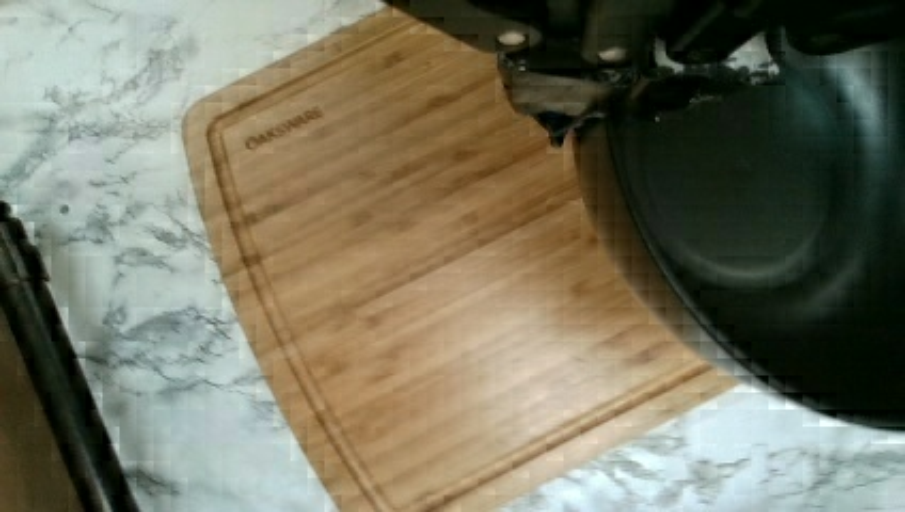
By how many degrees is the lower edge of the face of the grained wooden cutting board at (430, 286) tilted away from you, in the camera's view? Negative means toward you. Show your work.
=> Normal (right, down, forward): x=-0.04, y=-0.10, z=-0.99
Result: -3
